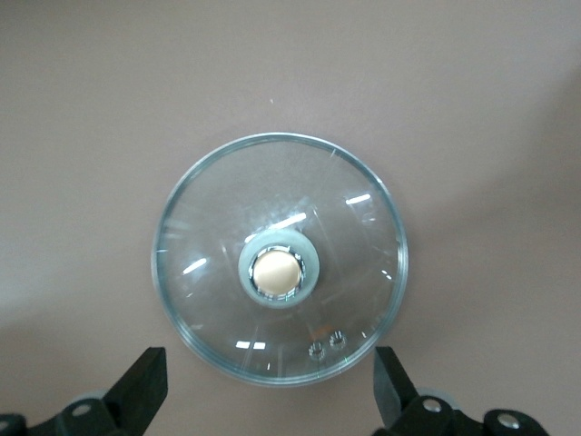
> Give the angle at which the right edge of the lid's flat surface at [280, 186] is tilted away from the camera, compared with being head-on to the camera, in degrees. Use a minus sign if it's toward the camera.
-3
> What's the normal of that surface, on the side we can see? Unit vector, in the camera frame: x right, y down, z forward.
[-0.02, 0.02, -1.00]
